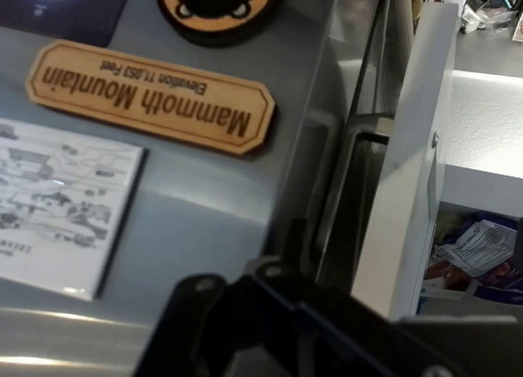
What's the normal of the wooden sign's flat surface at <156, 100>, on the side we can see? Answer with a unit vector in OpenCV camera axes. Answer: x=-0.27, y=-0.21, z=-0.94
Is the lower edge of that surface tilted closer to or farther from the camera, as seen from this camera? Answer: closer
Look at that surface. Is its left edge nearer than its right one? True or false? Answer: false
